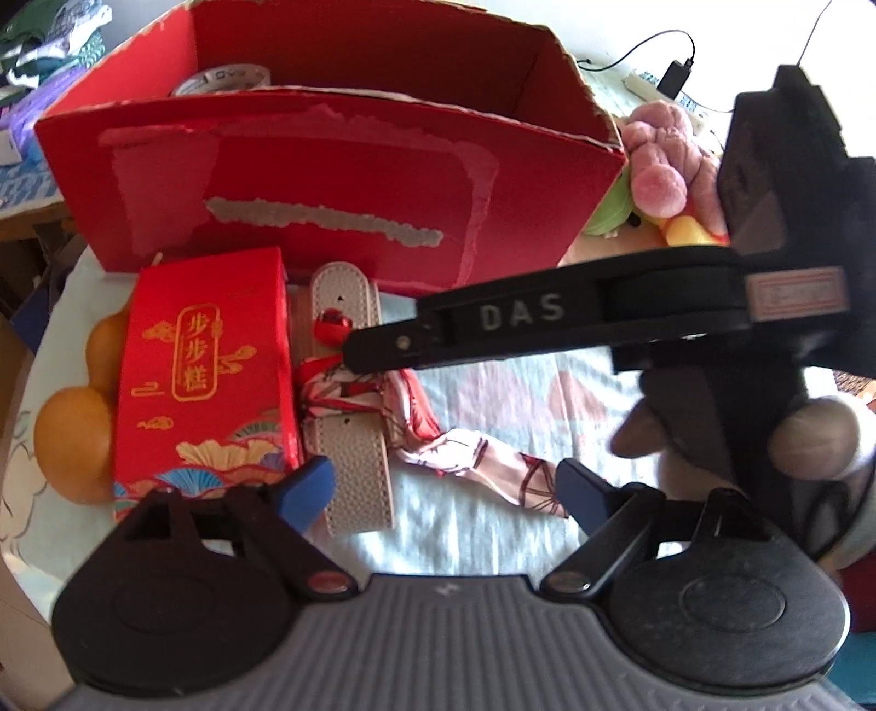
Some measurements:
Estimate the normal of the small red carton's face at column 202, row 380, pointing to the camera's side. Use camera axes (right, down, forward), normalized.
[0.21, -0.45, -0.87]
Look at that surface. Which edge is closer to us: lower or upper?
lower
